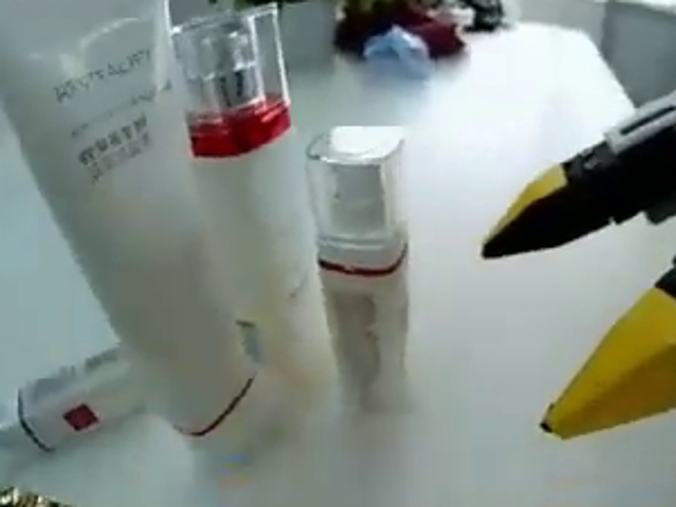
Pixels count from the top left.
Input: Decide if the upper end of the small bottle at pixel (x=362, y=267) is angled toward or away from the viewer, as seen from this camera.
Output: Toward
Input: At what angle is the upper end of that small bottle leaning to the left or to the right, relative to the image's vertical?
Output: Left by 6 deg
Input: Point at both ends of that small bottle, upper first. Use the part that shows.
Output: (x=348, y=126) and (x=378, y=408)
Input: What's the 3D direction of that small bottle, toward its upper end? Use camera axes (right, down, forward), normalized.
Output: x=-0.12, y=-0.87, z=-0.47
